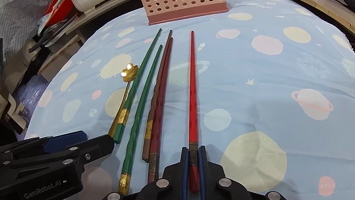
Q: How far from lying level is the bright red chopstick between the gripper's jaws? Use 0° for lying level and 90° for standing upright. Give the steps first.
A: Ends: lower (194, 192); upper (192, 31)
Axis, upper to lower (right, down, forward): [-0.05, 0.75, -0.66]
Up: [-0.26, -0.63, -0.73]
Result: 2°
